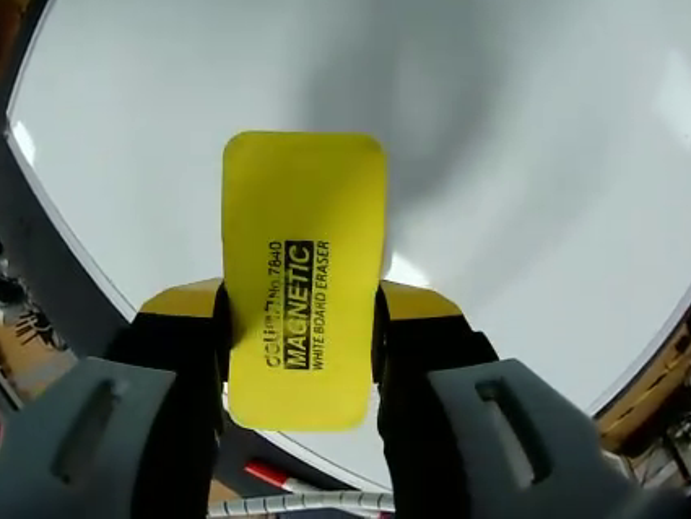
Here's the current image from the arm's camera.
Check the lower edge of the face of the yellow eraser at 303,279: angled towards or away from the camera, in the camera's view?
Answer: Away.
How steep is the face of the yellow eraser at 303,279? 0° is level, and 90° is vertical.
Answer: 18°.
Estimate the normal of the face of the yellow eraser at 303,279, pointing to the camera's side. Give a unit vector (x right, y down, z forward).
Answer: x=0.13, y=0.25, z=-0.96
